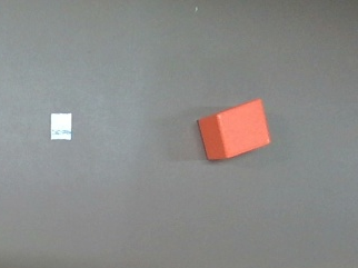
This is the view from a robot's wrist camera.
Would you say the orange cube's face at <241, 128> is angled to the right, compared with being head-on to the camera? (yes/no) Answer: Yes.
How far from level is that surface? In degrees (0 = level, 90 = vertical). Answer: 0°.
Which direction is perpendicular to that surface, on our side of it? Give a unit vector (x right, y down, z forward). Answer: x=0.35, y=-0.08, z=-0.93
